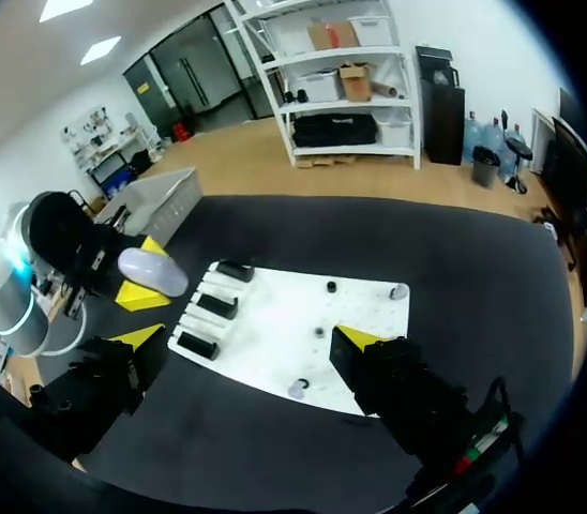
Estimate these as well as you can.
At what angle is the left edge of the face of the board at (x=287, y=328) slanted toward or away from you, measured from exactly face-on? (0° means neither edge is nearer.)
away by 14 degrees
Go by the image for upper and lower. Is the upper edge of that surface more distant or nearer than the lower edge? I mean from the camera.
more distant
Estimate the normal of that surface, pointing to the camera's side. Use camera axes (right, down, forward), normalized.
x=-0.21, y=-0.61, z=-0.76
